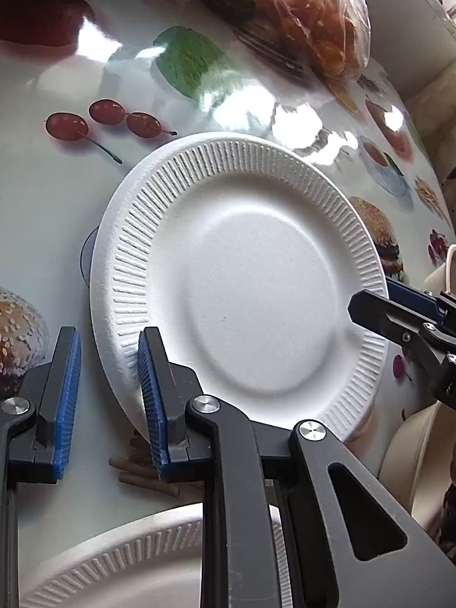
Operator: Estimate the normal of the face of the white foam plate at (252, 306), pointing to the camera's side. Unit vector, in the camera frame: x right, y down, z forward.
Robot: x=0.54, y=-0.20, z=-0.82
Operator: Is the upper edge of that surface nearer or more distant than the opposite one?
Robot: More distant
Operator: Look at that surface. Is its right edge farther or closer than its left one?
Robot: Farther
